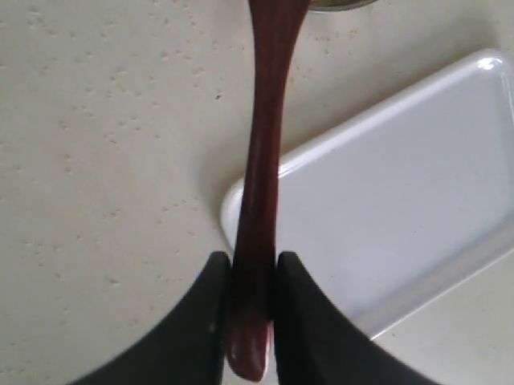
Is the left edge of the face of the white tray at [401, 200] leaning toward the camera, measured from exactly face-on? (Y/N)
Y
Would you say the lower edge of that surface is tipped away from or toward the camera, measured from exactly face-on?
Away.
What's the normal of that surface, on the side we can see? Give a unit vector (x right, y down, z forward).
(0.30, 0.33, -0.89)
